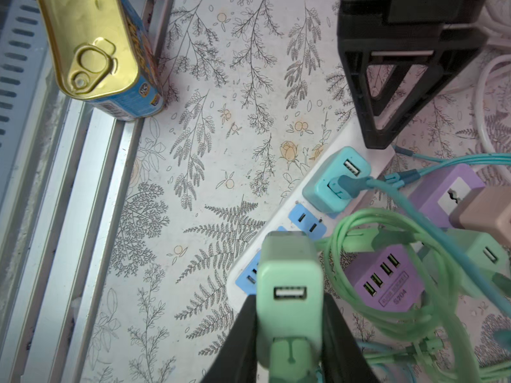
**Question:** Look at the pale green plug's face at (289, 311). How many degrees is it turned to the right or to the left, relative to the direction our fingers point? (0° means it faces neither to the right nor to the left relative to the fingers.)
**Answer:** to the right by 2°

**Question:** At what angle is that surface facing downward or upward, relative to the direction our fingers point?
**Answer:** upward by 27°

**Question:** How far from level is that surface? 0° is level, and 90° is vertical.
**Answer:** 6°

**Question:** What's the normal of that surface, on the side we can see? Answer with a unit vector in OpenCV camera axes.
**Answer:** [-0.11, 0.02, -0.99]

